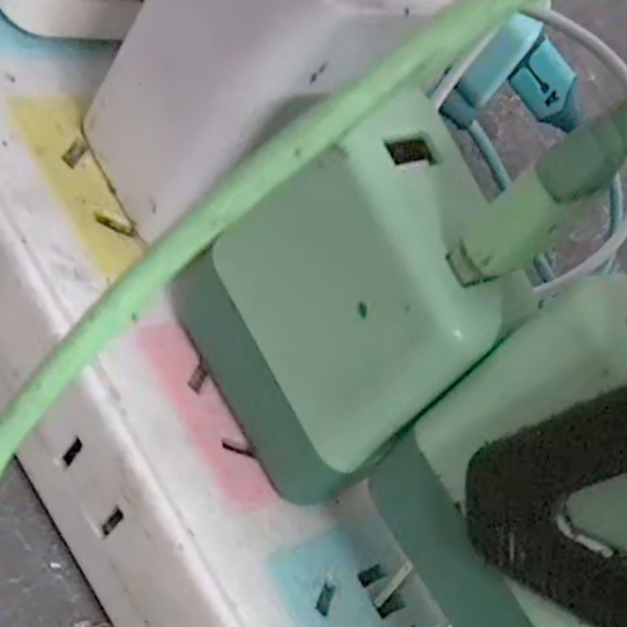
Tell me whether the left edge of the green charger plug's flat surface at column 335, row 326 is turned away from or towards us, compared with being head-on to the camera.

away

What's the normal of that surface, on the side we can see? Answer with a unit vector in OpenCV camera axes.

x=-0.53, y=0.09, z=-0.84

